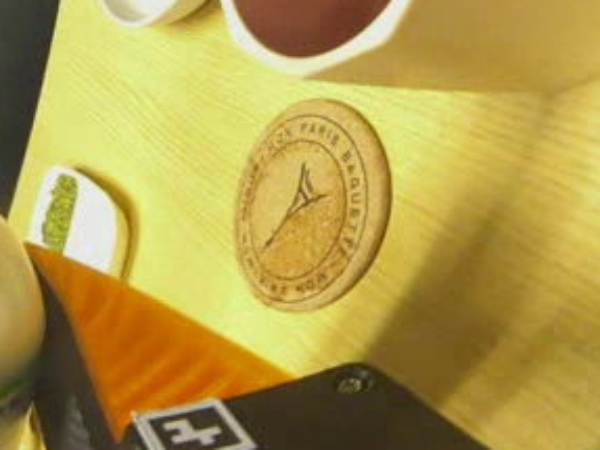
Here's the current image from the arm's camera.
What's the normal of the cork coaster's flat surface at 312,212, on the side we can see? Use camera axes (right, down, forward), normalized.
(-0.72, 0.02, -0.69)
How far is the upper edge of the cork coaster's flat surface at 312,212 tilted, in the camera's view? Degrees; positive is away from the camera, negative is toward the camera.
-1
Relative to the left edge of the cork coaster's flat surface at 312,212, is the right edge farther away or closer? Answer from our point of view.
closer
